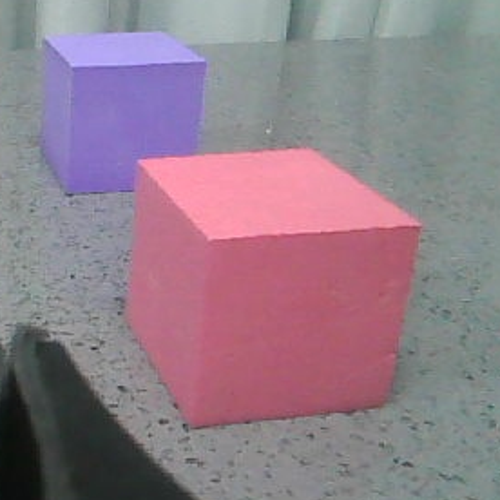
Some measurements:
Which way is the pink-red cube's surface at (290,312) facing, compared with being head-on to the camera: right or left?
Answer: right
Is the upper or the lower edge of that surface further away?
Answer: the lower edge
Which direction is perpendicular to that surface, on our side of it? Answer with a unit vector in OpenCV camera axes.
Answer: x=0.39, y=0.44, z=-0.81
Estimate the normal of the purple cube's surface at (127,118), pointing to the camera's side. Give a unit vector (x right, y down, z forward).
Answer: x=0.40, y=0.45, z=-0.80
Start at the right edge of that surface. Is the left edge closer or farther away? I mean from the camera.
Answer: closer
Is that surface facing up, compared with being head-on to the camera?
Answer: no
